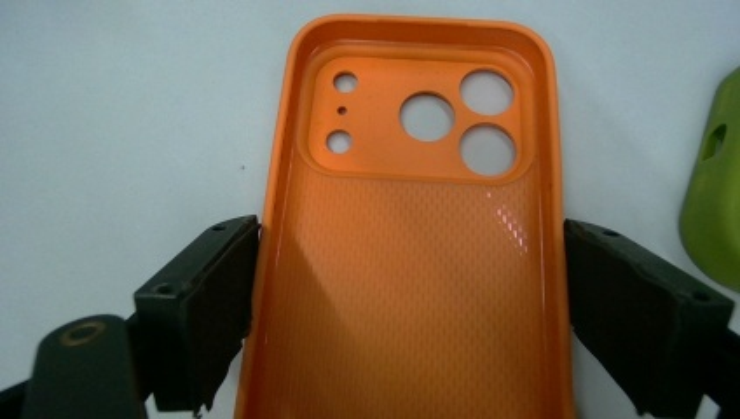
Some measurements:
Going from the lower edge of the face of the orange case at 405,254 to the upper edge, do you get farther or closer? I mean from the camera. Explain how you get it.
Normal (right, down, forward): [-0.04, -0.26, -0.96]
Result: farther

